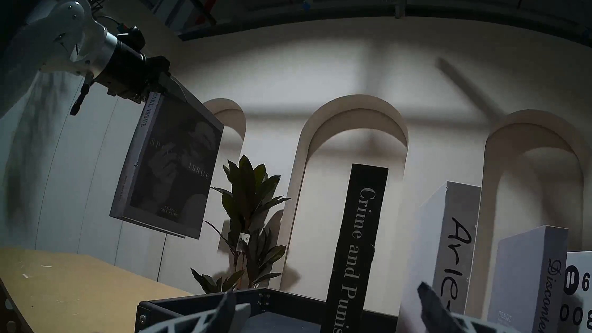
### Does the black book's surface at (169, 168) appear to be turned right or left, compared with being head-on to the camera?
right

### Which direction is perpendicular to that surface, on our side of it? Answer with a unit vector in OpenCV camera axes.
x=0.91, y=-0.03, z=-0.40

